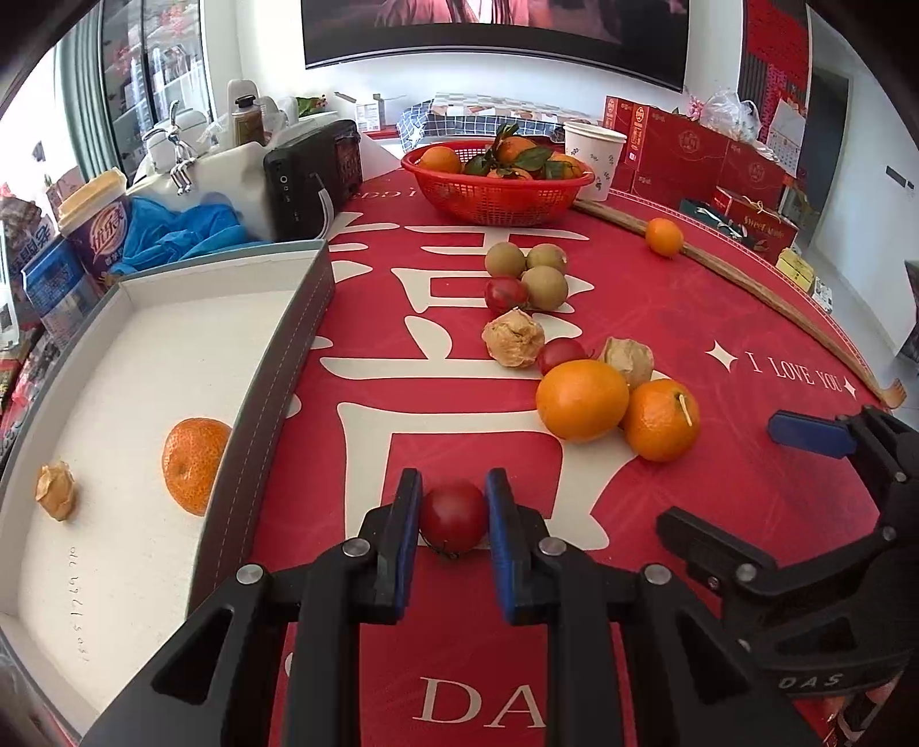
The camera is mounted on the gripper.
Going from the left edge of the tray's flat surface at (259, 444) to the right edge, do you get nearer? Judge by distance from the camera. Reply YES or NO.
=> NO
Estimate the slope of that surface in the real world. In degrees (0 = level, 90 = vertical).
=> 87°
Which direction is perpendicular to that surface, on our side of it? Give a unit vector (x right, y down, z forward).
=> [1.00, 0.05, 0.06]
